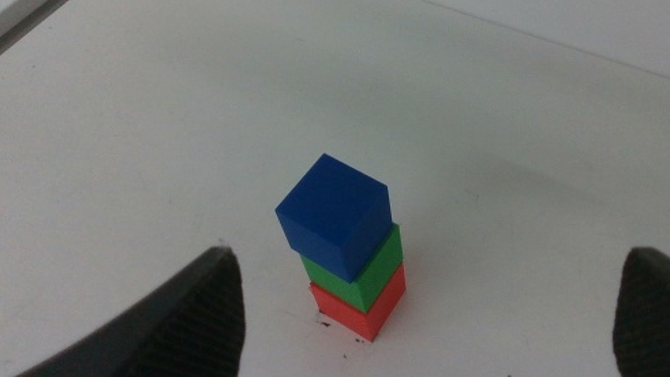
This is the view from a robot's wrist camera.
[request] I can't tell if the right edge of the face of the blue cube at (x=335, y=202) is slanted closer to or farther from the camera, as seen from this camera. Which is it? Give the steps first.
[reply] Normal (right, down, forward): x=-0.15, y=-0.48, z=-0.86
Result: Closer to the camera.
